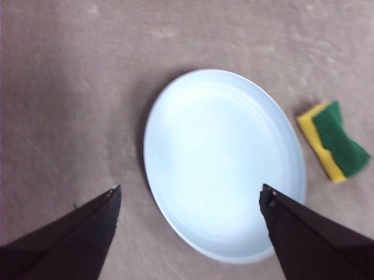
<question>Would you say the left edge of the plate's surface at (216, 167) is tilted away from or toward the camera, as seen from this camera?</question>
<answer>Toward the camera.</answer>
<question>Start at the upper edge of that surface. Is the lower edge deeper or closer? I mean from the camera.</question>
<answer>Closer.</answer>
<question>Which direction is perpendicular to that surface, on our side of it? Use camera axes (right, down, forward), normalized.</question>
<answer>(0.42, -0.25, -0.87)</answer>
